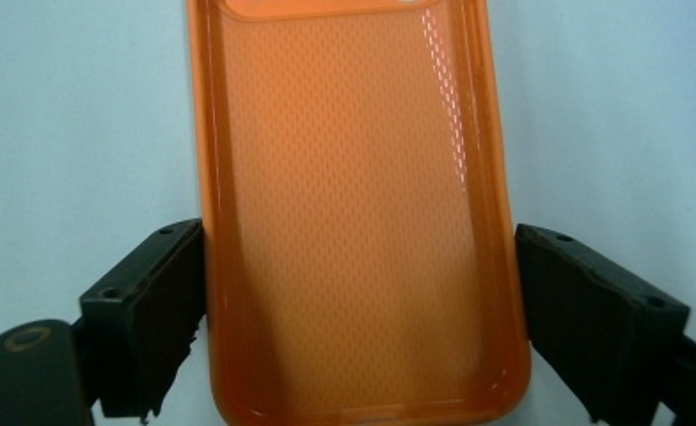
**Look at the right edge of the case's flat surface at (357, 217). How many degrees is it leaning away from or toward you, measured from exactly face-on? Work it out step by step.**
Normal (right, down, forward): [0.07, -0.08, -0.99]
Result: 6 deg away

